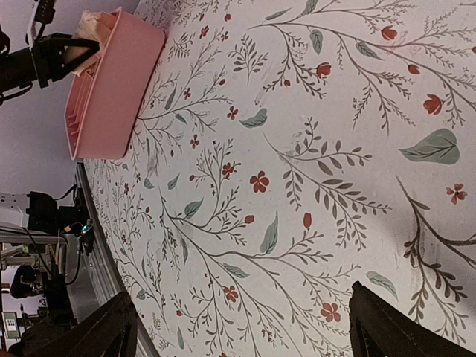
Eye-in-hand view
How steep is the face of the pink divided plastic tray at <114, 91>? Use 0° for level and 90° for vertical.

85°

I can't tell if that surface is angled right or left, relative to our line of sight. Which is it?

right

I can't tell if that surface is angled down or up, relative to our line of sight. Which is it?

down

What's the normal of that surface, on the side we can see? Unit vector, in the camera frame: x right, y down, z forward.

(0.68, 0.47, -0.57)

